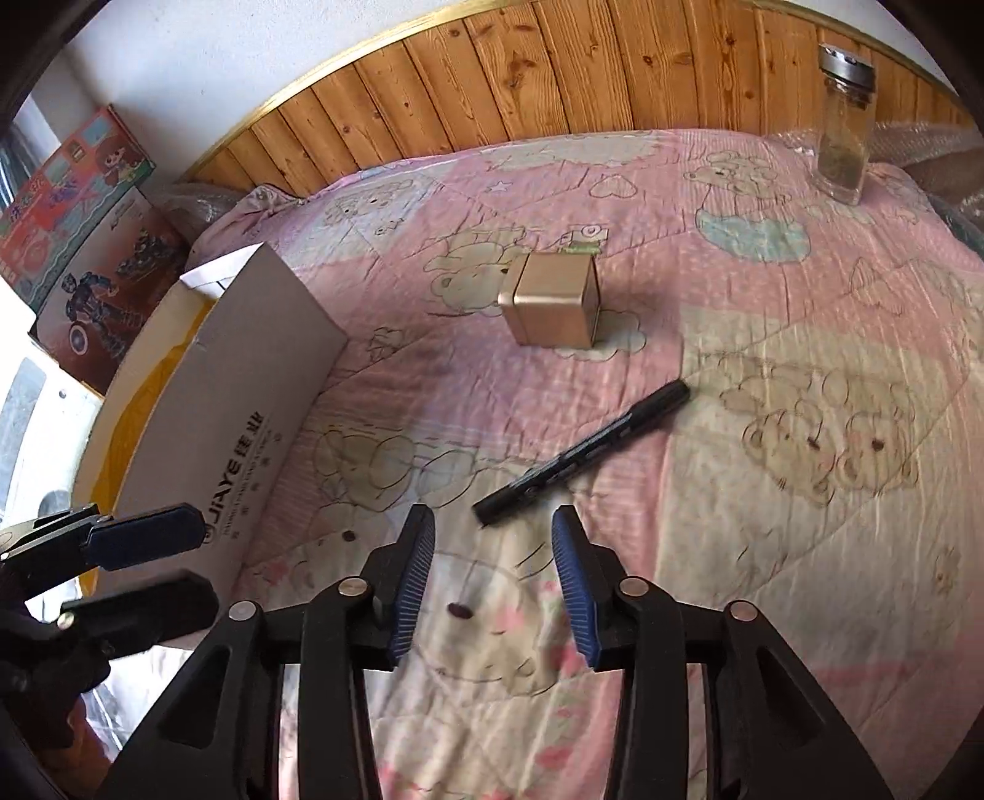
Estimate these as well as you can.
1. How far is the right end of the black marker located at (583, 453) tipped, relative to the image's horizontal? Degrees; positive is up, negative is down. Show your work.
Ends: right (688, 387); left (475, 515)
Result: 31
